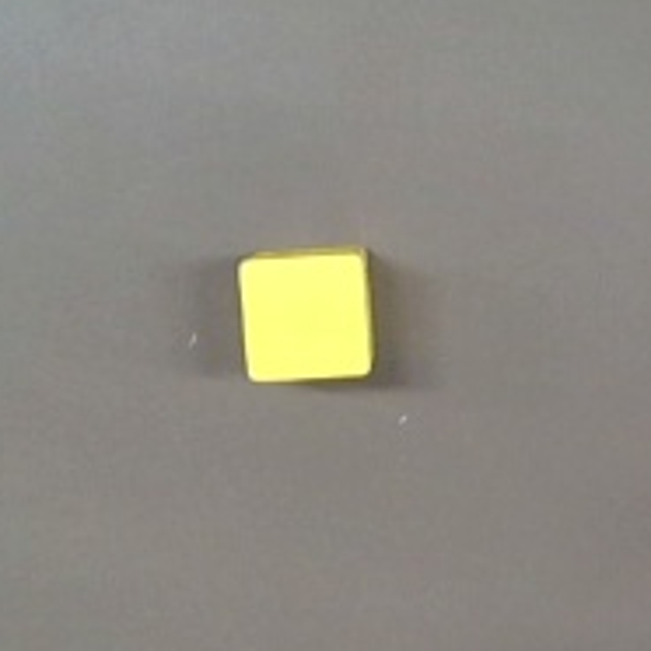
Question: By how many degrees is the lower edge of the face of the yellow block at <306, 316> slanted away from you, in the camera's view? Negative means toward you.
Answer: 4

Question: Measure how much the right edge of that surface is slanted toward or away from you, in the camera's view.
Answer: 4° toward me

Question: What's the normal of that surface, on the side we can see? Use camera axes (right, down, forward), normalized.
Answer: (-0.05, 0.08, -1.00)

